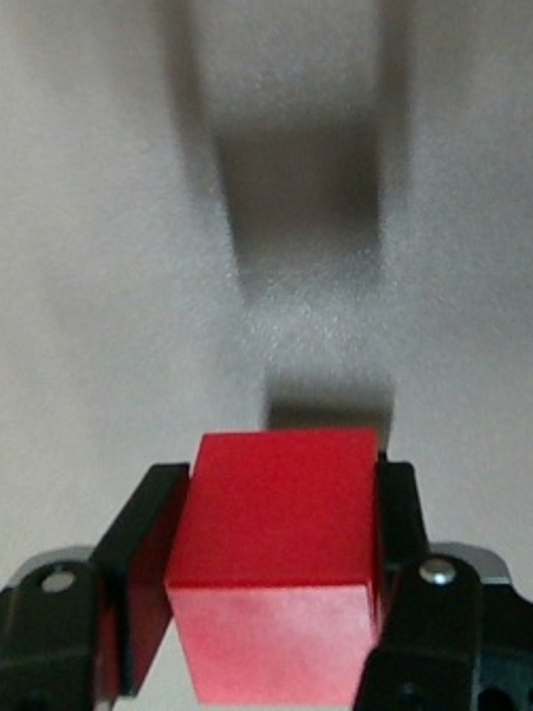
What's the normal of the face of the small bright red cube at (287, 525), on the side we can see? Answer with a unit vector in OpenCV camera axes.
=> x=-0.07, y=-0.81, z=-0.58
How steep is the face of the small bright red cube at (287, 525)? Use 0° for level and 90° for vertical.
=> 83°
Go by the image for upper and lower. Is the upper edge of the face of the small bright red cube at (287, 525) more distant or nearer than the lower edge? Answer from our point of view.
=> More distant
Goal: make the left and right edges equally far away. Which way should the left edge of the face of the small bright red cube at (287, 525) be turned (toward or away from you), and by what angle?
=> Turn it toward me by 5°
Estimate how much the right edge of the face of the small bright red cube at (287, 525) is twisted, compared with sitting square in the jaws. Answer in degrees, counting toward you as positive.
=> 1
